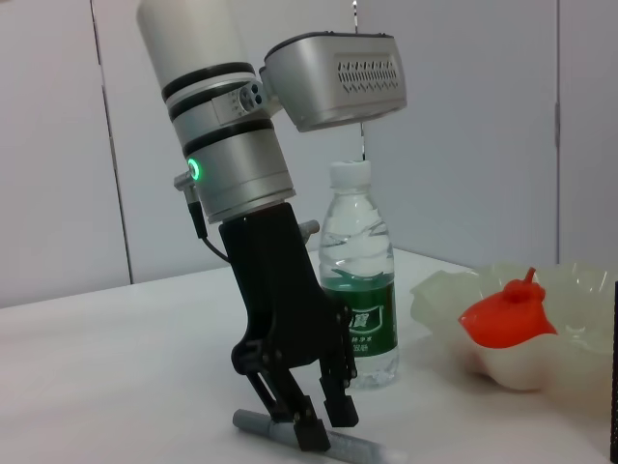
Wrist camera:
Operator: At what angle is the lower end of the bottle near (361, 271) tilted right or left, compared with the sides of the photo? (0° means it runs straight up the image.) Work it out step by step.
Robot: Ends: lower (381, 385); upper (341, 161)
Result: right by 10 degrees
